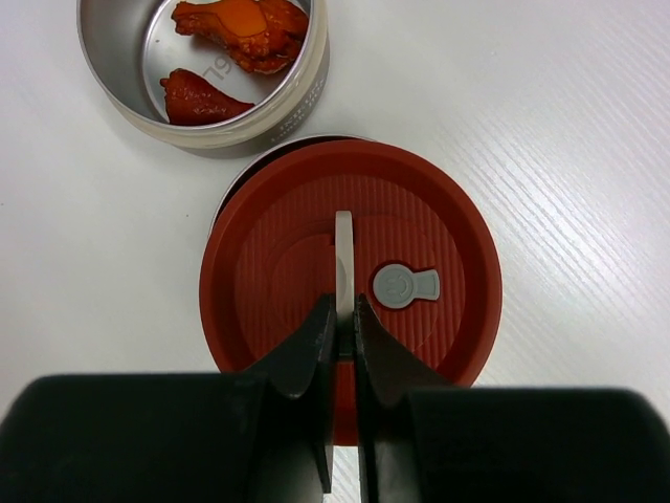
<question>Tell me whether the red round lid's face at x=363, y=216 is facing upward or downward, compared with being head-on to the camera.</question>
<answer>up</answer>
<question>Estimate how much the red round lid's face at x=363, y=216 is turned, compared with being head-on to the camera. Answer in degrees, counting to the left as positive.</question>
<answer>2</answer>
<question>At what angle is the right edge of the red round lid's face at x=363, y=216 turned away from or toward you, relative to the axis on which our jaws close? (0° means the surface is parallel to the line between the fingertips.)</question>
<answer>3 degrees toward</answer>
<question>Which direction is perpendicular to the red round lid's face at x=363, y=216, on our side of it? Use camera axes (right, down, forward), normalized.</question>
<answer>x=-0.09, y=-0.14, z=-0.99</answer>
